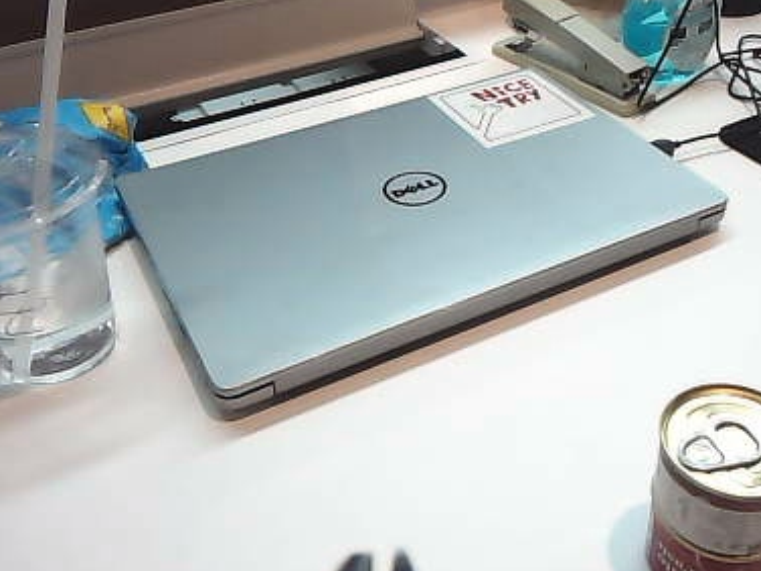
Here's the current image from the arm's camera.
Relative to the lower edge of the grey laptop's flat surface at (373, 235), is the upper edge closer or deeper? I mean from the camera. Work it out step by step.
Normal (right, down, forward): [-0.08, -0.78, -0.62]
Result: deeper
